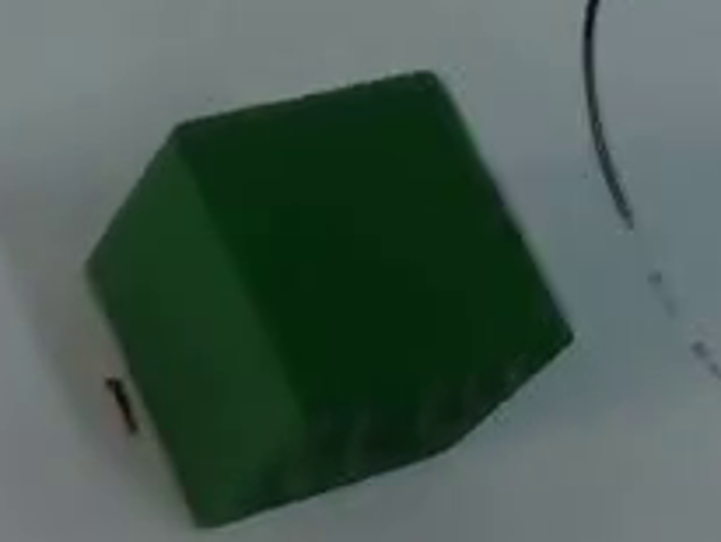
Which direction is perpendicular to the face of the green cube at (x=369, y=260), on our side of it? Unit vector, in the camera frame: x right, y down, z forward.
[0.35, -0.43, -0.83]
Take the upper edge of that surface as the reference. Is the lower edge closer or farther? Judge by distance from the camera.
closer
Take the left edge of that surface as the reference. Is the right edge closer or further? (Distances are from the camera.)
further
